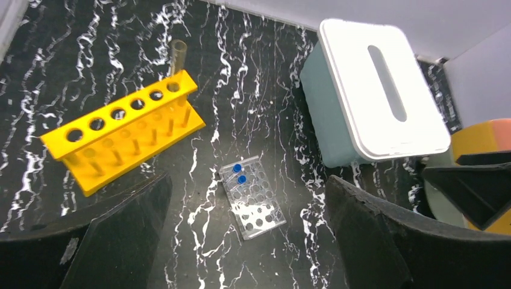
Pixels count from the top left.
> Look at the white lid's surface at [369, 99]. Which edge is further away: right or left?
Right.
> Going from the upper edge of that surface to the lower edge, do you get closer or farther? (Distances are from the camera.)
Closer.
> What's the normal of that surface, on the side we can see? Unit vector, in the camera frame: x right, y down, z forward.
[0.29, -0.35, -0.89]
